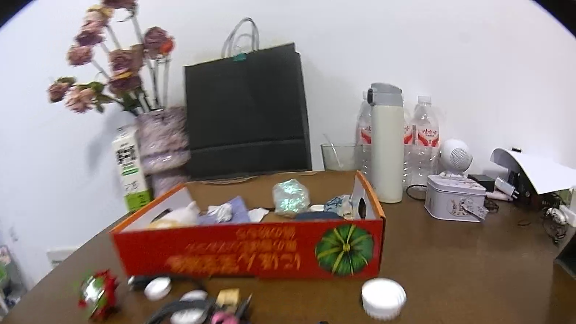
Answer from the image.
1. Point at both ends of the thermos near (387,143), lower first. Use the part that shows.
(385,203) and (386,83)
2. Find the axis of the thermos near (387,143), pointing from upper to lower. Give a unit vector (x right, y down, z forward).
(0.08, 0.98, 0.18)
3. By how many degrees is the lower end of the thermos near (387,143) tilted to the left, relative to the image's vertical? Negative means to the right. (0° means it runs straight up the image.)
0
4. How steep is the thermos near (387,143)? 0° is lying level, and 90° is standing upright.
89 deg.
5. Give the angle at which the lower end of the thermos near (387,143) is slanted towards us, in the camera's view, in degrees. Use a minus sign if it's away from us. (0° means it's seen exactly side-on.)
-6
